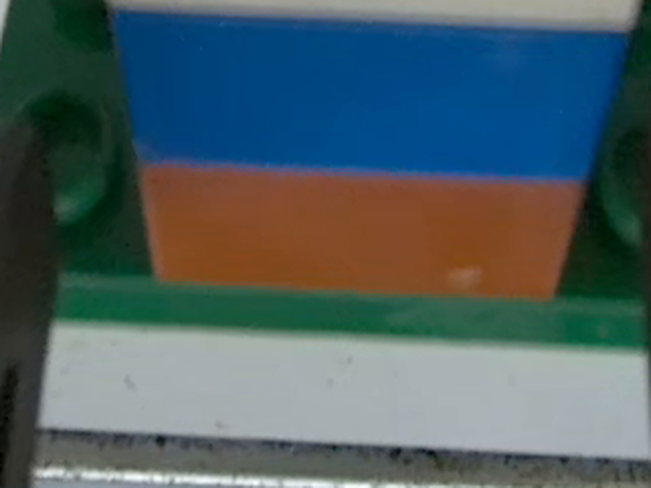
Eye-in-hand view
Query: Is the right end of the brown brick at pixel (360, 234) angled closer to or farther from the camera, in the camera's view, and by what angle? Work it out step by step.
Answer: Ends: right (585, 244); left (138, 224)
Axis, left to right (right, down, forward): x=1.00, y=0.03, z=0.07
Result: Farther by 6 degrees.
